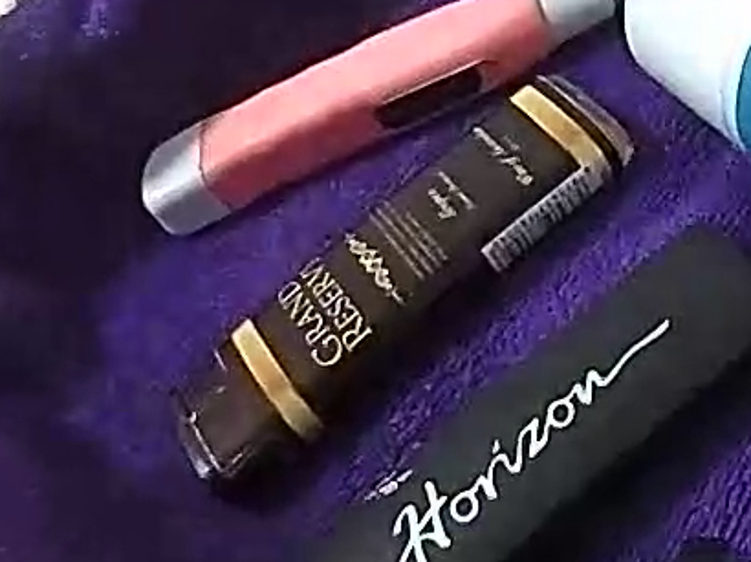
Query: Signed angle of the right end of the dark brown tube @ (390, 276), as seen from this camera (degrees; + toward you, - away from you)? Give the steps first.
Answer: Ends: right (602, 100); left (190, 462)
Axis, left to right (right, down, forward): x=0.77, y=-0.64, z=0.02
Result: -2
